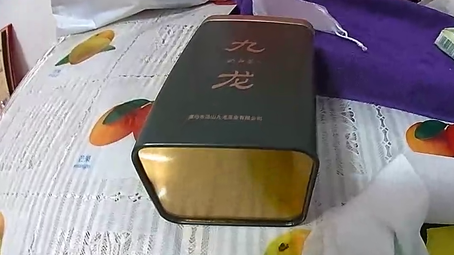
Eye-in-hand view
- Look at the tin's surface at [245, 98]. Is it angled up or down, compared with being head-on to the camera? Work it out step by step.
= Normal (right, down, forward): (-0.08, -0.71, -0.70)
Result: up
